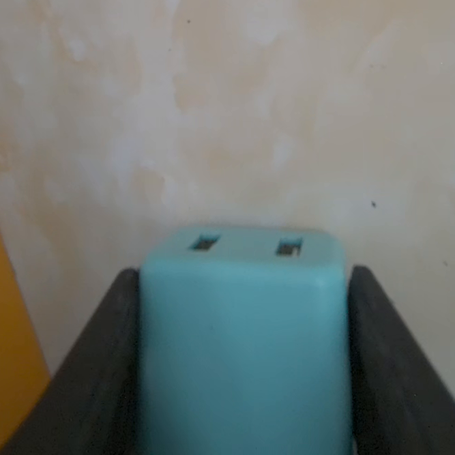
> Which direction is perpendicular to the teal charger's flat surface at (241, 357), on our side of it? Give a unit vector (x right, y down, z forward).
(-0.20, 0.21, -0.96)
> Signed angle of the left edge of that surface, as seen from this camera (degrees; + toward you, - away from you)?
-11
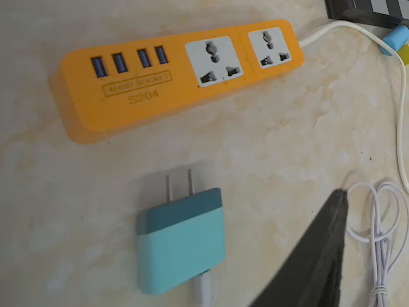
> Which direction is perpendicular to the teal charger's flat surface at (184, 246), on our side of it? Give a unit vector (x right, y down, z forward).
(0.35, -0.08, -0.93)
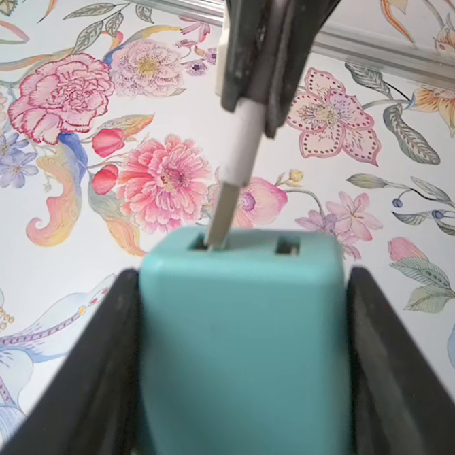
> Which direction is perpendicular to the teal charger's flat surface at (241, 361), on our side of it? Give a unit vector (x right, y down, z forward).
(-0.10, 0.33, -0.94)
